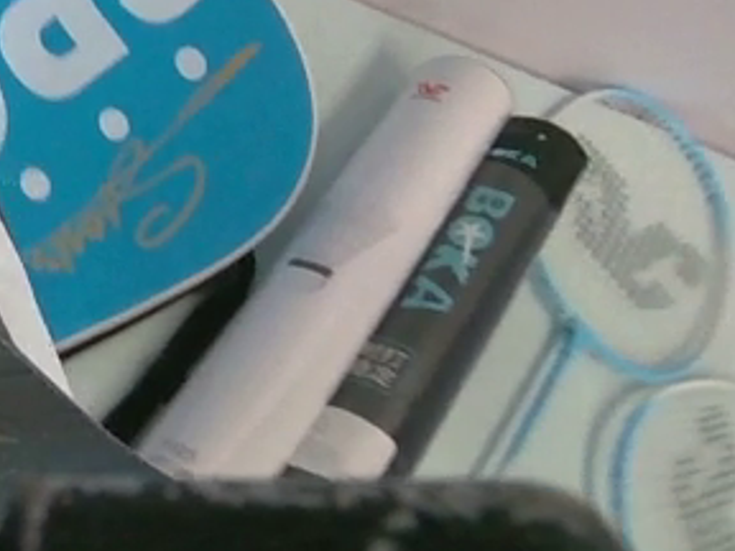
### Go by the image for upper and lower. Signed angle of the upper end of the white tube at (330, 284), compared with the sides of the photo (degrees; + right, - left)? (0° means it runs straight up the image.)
35

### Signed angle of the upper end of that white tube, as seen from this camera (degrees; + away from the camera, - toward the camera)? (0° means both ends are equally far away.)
38

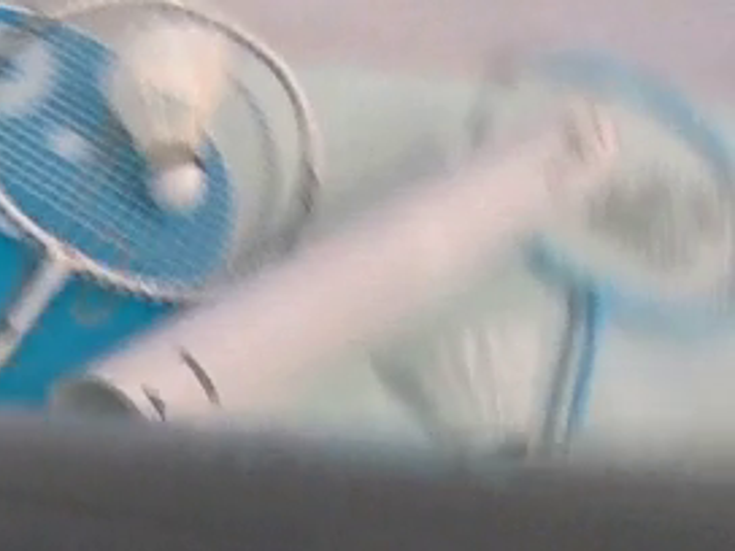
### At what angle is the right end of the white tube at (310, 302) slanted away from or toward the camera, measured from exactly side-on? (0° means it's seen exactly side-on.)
Away by 54°

